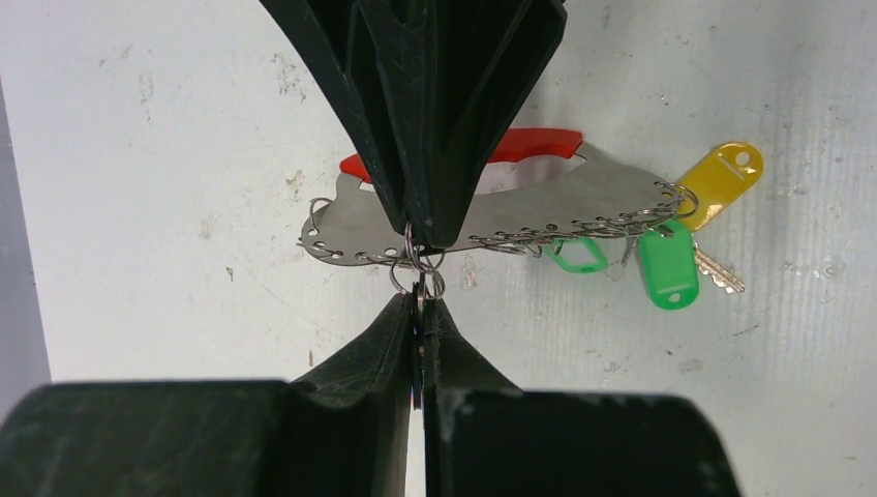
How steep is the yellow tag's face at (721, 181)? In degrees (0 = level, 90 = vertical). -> 4°
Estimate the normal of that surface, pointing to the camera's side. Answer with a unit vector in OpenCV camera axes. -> (-0.35, 0.10, -0.93)
